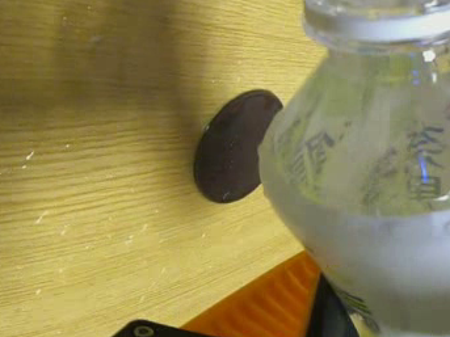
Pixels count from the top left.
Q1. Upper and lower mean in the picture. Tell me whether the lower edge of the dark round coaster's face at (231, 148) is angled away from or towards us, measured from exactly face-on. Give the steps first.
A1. Normal (right, down, forward): (0.68, 0.46, -0.57)
Result: away from us

